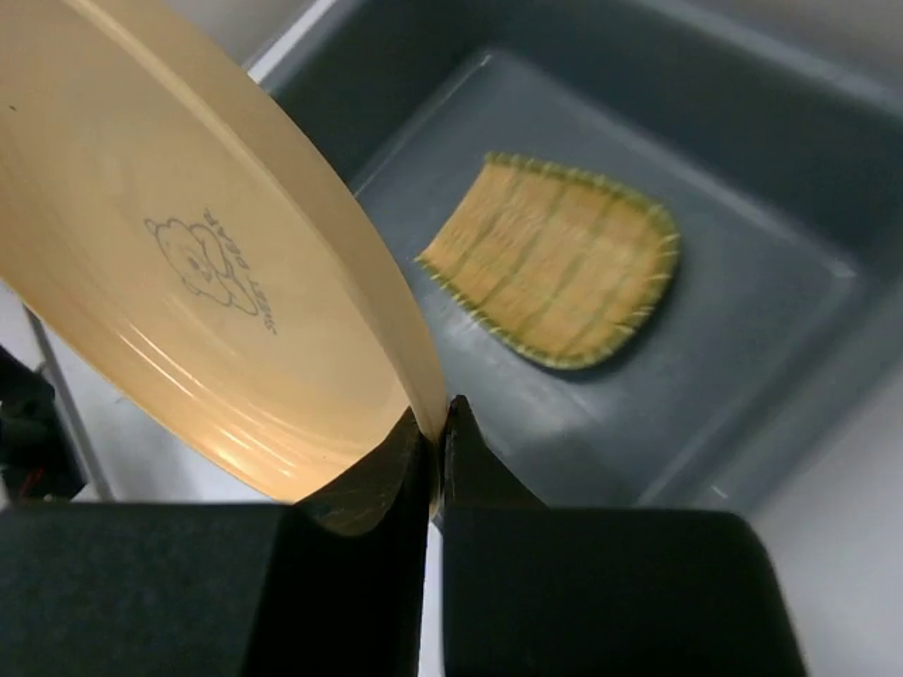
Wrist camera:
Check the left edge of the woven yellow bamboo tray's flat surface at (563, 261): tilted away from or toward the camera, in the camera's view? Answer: away from the camera
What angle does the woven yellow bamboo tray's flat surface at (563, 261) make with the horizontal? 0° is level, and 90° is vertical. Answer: 2 degrees
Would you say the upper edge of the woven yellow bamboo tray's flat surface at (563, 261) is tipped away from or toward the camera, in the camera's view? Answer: away from the camera
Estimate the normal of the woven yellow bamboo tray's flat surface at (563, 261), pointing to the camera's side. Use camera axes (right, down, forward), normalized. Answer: [-0.35, -0.26, -0.90]
